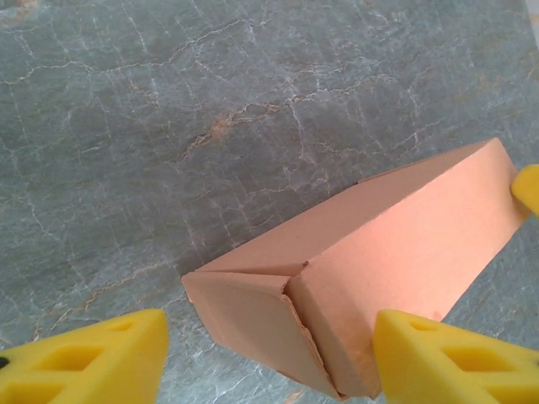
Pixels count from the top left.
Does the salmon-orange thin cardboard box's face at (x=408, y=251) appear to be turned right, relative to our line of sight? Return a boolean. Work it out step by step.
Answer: Normal (right, down, forward): x=0.46, y=-0.28, z=-0.84
Result: True
